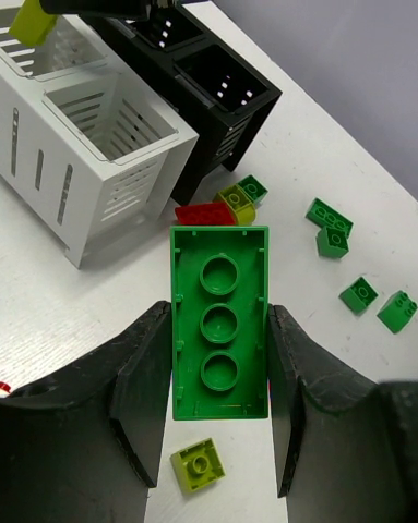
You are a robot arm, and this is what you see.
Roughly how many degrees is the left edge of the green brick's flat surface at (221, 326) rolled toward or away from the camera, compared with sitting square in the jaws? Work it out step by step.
Normal (right, down, forward): [0.00, -0.02, -1.00]
Line between the fingertips: [1.00, 0.00, -0.07]
Result: 4° toward

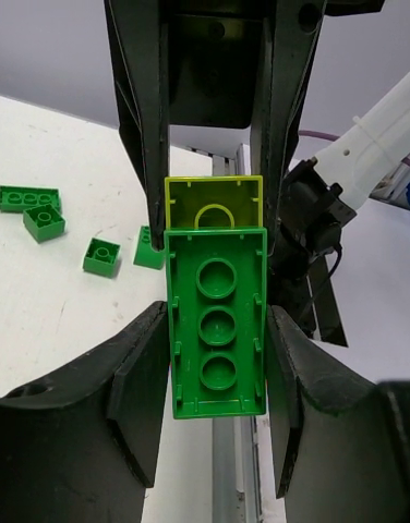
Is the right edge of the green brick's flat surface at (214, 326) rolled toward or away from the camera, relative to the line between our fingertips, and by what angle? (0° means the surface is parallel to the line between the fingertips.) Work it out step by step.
Normal (right, down, forward): [-0.01, 0.12, -0.99]
Line between the fingertips: [1.00, 0.00, -0.08]
Result: 4° away

